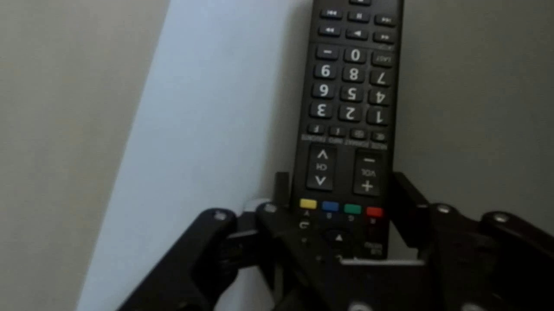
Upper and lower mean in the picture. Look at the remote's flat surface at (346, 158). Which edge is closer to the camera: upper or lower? lower
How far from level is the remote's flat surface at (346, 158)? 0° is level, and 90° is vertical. 5°
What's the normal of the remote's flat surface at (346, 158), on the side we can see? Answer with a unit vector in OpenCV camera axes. (0.00, -0.16, -0.99)
